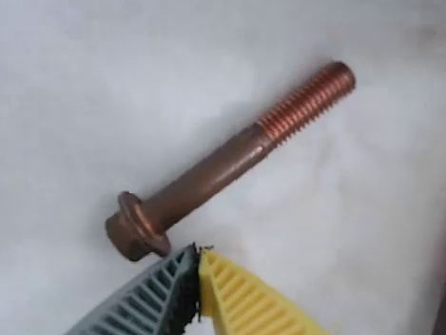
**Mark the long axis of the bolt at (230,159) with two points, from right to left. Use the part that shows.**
(350,69) and (114,246)

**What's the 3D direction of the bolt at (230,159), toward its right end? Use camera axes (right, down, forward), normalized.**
(0.80, -0.60, 0.00)

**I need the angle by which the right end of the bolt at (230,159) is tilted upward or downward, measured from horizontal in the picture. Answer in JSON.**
{"direction": "up", "degrees": 37}

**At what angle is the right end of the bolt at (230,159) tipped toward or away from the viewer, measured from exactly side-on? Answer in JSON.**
{"direction": "away", "degrees": 1}

